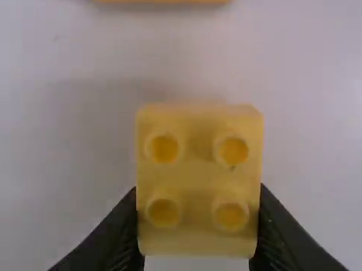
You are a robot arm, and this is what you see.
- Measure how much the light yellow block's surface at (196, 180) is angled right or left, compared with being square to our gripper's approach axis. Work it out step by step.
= Normal (right, down, forward): x=-0.09, y=0.25, z=-0.96
Fingers: x=0.05, y=-0.56, z=0.82
Result: 2 deg left
